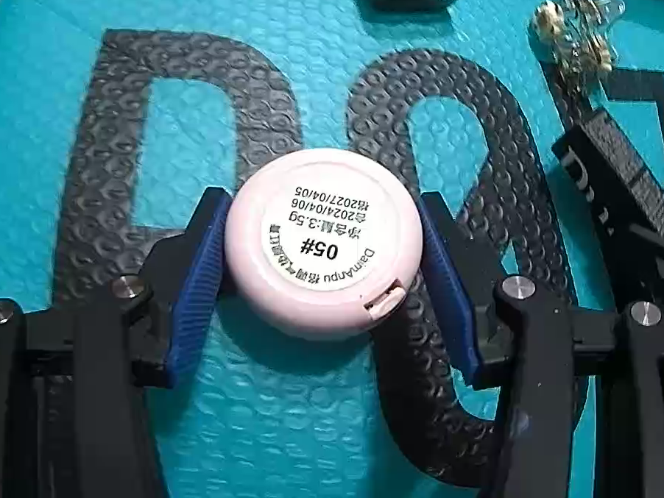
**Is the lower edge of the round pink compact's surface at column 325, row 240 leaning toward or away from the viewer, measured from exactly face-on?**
toward the viewer

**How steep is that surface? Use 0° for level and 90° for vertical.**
6°

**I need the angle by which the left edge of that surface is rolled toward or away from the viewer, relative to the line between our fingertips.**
toward the viewer by 3°

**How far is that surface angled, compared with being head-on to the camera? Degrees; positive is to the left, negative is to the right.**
-5

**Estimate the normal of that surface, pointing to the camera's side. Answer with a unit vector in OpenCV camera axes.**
(0.10, -0.23, -0.97)

